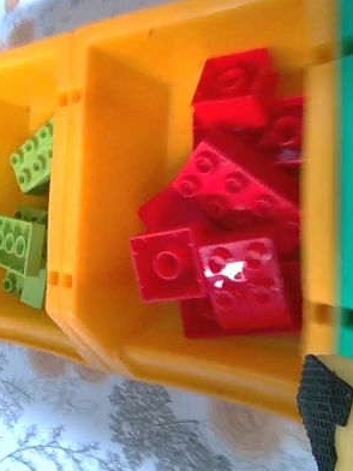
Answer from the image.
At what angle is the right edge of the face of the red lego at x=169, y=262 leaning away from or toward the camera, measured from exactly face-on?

Toward by 12 degrees

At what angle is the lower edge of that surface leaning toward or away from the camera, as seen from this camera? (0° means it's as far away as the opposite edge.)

Away by 15 degrees

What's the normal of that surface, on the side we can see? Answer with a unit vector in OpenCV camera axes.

x=-0.18, y=0.20, z=-0.96

